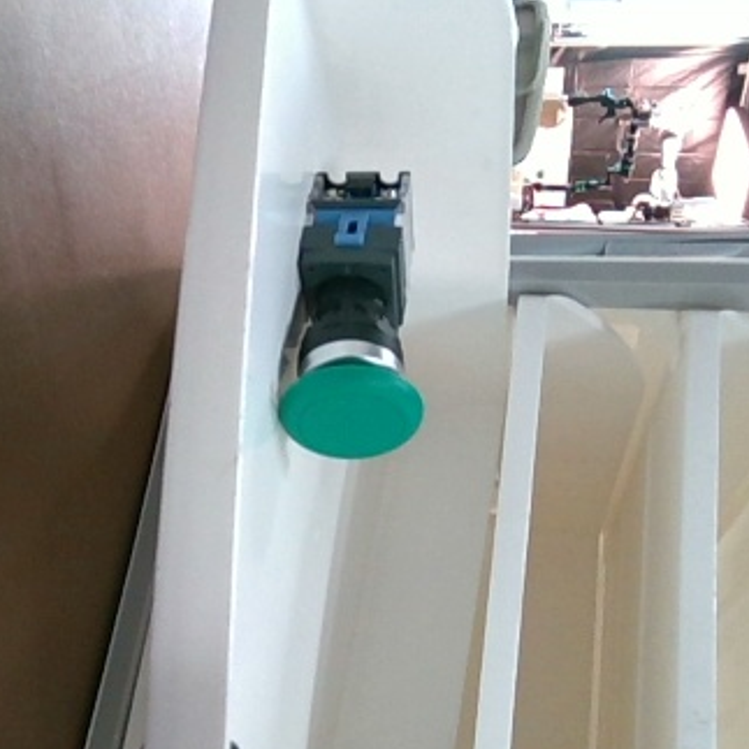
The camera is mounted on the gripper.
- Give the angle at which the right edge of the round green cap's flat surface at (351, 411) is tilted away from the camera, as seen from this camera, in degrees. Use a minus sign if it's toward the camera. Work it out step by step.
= Normal (right, down, forward): [0.02, 0.69, -0.72]
Result: 0
